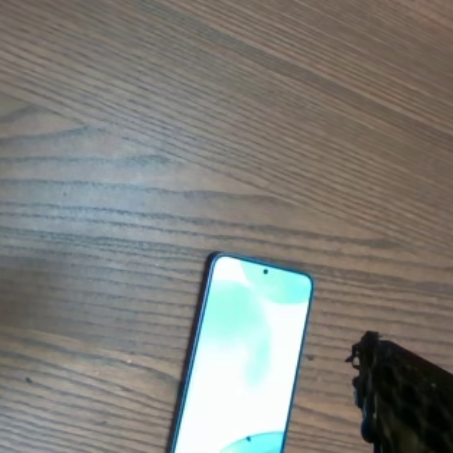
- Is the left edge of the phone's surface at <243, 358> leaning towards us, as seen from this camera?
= Yes
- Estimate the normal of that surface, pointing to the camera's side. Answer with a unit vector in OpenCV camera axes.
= (0.43, 0.03, -0.90)
